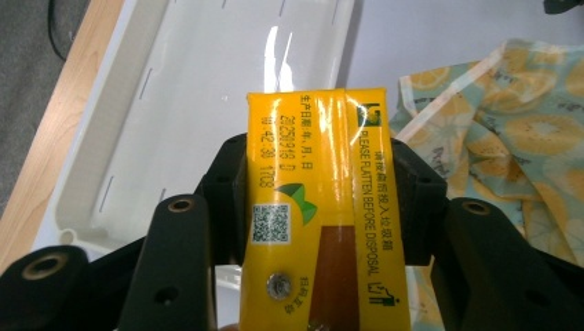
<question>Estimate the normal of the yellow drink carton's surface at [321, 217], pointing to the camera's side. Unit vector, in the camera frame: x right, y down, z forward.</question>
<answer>(-0.03, -0.28, -0.96)</answer>
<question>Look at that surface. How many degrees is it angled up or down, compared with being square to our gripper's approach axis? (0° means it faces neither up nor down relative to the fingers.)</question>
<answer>34 degrees up.</answer>
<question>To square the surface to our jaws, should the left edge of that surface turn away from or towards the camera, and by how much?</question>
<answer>Turn it 2 degrees towards the camera.</answer>
